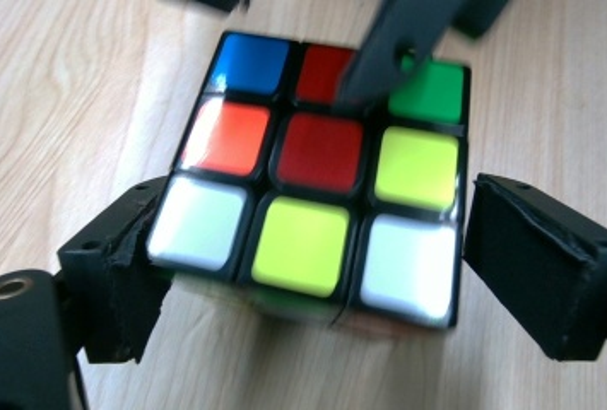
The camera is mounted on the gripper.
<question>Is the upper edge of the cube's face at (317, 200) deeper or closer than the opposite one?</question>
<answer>Deeper</answer>
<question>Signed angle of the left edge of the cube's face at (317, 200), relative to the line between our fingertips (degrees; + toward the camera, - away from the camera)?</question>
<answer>-2</answer>
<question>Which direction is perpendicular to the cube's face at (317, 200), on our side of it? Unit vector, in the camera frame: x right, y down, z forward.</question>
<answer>x=-0.02, y=-0.36, z=-0.93</answer>
